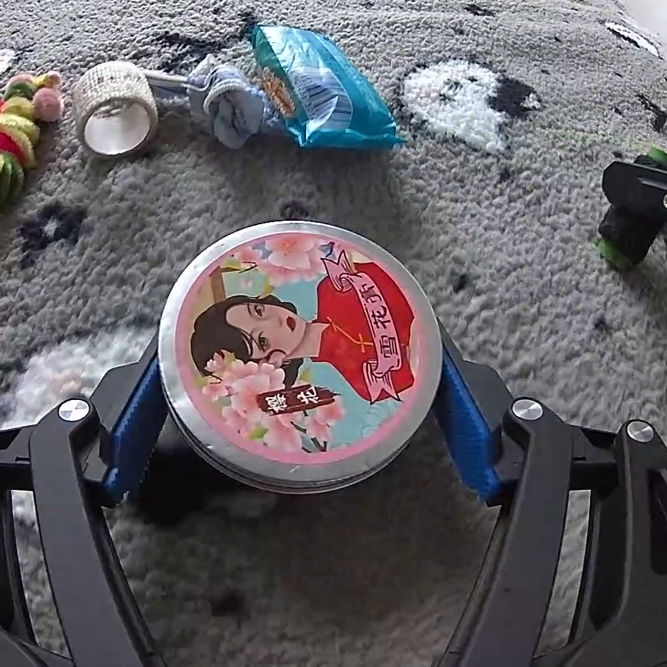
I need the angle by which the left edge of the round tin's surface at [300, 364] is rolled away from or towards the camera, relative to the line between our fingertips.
towards by 6 deg

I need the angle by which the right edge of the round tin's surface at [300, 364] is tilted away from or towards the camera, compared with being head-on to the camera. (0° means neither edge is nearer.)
away by 7 deg

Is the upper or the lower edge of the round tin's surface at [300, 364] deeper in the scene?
upper

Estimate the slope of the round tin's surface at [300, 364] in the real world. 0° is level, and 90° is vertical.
4 deg

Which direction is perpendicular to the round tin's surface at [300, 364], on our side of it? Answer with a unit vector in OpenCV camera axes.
x=0.18, y=-0.40, z=-0.90

